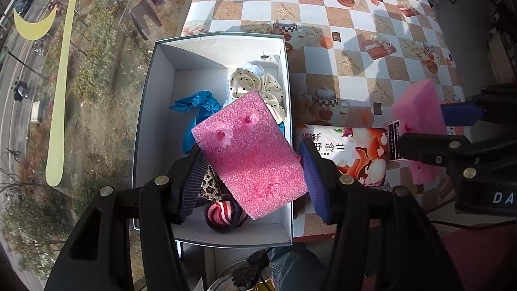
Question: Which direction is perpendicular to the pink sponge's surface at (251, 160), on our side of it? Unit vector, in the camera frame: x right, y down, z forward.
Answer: [0.06, 0.24, -0.97]

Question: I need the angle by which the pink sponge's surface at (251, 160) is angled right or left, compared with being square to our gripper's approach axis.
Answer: 1 degree right

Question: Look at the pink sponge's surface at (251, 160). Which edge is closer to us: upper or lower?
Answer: The upper edge

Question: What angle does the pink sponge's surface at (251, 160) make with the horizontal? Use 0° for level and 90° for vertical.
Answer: 19 degrees

